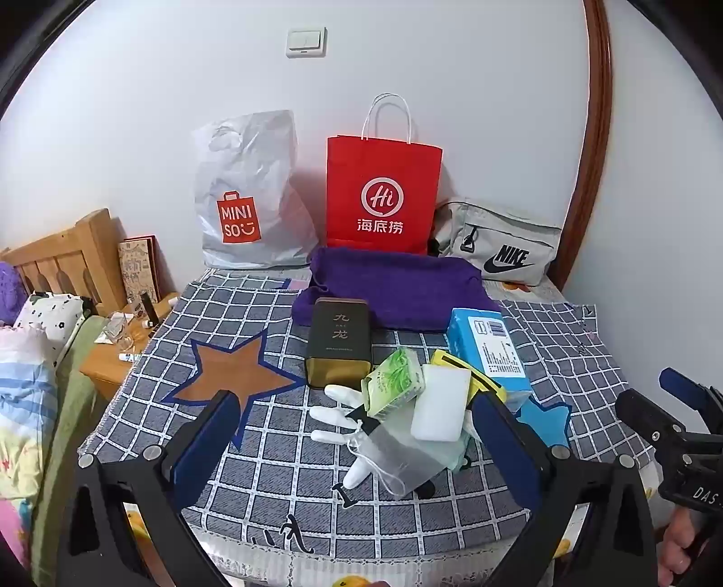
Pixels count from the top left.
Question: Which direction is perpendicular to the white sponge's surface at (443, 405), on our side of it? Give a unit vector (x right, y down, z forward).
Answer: [0.03, -0.31, -0.95]

